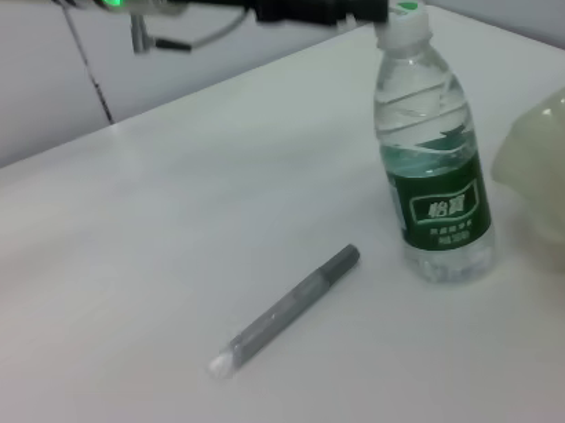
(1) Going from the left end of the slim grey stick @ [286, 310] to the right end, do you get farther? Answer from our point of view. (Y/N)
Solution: Y
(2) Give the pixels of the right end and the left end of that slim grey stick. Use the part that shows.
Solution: [356, 249] and [212, 374]
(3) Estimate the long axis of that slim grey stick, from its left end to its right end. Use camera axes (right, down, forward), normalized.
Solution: x=0.71, y=-0.54, z=0.45
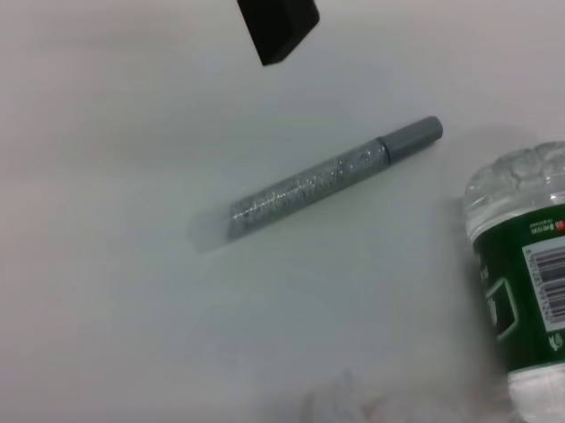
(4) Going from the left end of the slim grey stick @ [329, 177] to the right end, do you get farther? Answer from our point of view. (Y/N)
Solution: Y
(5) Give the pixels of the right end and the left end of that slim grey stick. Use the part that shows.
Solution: [441, 124] and [224, 227]
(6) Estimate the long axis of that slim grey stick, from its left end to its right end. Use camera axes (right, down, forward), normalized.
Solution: x=0.88, y=-0.42, z=0.22
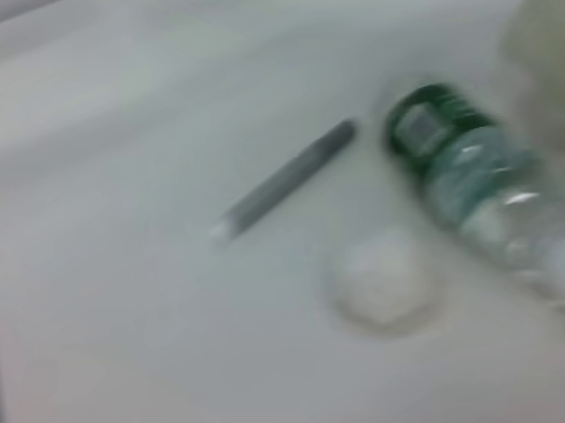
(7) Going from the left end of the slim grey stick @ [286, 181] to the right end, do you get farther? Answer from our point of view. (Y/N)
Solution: Y
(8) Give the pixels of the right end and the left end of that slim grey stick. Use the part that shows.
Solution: [356, 124] and [215, 239]
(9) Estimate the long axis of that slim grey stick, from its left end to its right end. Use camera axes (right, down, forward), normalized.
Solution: x=0.71, y=-0.59, z=0.37
